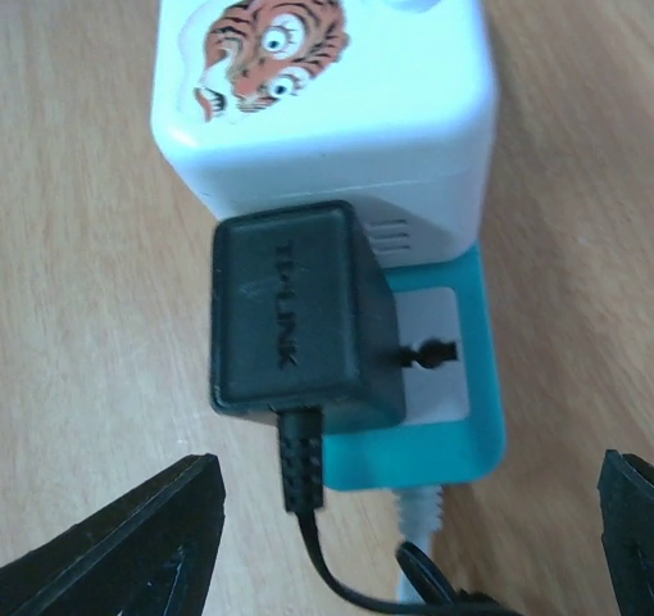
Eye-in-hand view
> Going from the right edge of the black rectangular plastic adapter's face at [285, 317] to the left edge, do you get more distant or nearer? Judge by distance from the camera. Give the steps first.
Normal (right, down, forward): [-0.25, -0.29, -0.92]
Result: More distant.
